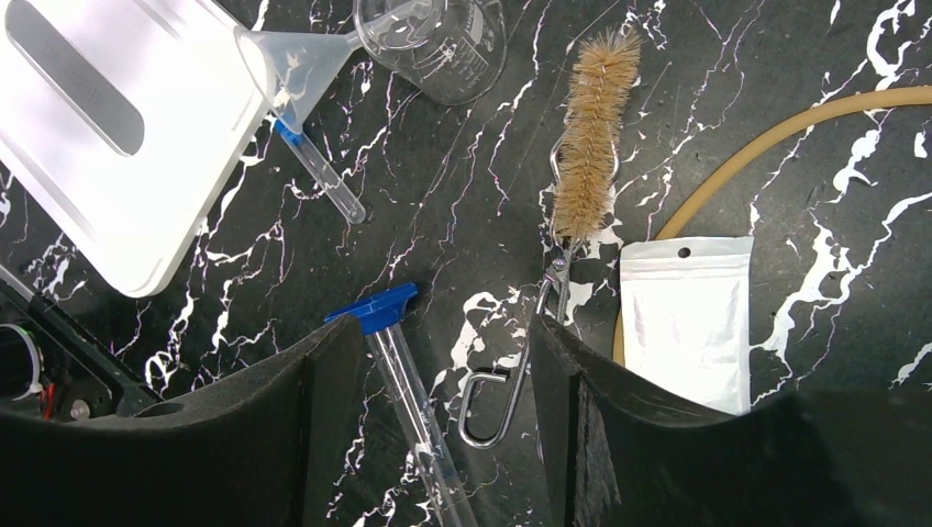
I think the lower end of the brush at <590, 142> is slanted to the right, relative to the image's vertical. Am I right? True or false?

false

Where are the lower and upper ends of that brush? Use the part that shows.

<572, 243> and <610, 29>

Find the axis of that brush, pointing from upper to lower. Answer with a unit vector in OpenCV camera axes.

x=-0.10, y=0.95, z=0.29

